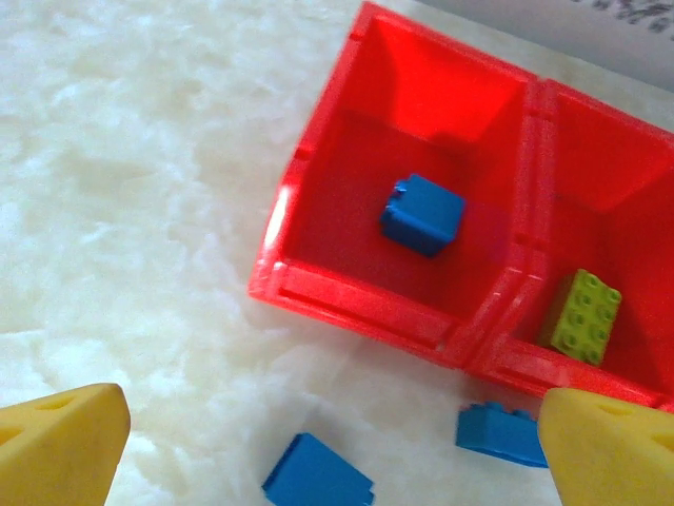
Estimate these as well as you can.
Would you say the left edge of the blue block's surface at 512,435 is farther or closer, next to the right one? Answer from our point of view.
Closer

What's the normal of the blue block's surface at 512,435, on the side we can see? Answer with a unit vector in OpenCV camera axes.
(0.22, -0.37, -0.90)

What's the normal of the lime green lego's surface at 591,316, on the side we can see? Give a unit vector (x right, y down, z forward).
(0.20, -0.40, -0.89)

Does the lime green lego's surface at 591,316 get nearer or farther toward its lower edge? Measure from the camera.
Nearer

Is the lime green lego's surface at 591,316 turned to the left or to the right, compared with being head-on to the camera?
Right

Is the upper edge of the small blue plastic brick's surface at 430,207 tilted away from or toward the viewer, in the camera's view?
Away

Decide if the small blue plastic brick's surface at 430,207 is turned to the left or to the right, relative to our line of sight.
Right

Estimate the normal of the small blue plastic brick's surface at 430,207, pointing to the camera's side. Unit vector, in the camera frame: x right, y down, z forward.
(0.19, -0.35, -0.92)

